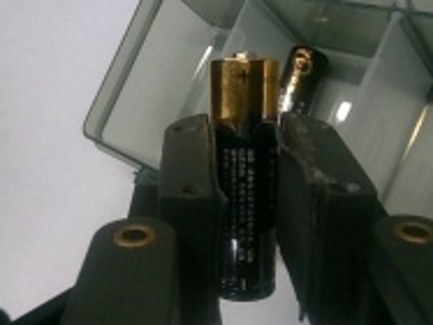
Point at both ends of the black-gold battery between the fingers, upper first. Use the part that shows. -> 242,54 and 252,300
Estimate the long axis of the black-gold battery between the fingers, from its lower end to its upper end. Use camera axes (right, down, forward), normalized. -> (-0.06, -0.98, -0.20)
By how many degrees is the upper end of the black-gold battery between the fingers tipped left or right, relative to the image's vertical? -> 2° left
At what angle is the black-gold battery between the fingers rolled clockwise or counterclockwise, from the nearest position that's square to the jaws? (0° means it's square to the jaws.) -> 4° counterclockwise
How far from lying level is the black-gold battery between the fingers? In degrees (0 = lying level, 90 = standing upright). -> 27°
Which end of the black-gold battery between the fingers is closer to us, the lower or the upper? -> upper
